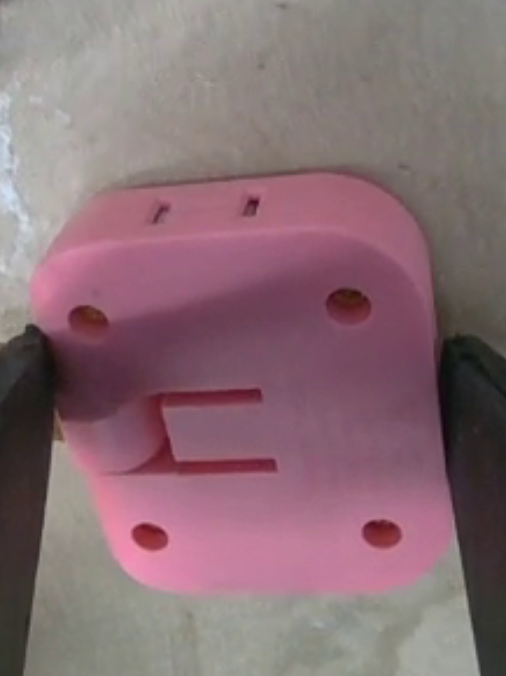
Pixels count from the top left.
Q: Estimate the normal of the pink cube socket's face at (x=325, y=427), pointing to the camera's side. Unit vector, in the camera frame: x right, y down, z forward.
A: (-0.13, 0.54, -0.83)
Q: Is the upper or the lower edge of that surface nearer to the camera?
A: the upper edge
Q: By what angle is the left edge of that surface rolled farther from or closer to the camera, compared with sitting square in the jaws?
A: farther from the camera by 7°
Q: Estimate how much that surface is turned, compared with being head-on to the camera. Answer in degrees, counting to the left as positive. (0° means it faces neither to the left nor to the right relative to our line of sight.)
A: 5
